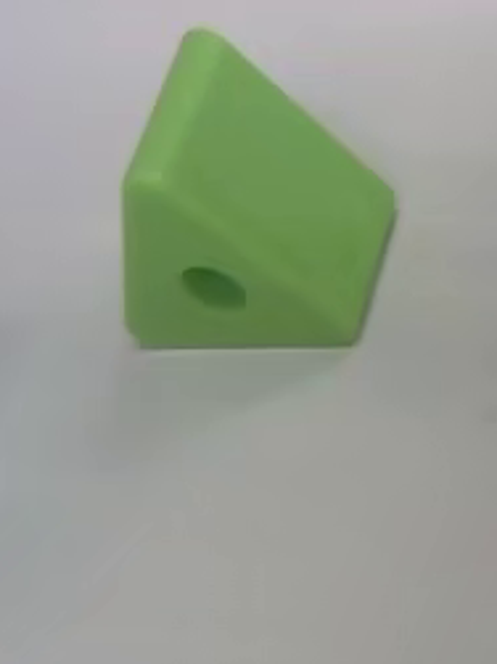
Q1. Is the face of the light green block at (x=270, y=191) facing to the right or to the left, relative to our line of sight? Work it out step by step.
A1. Normal (right, down, forward): [0.57, -0.36, -0.74]
Result: Right.

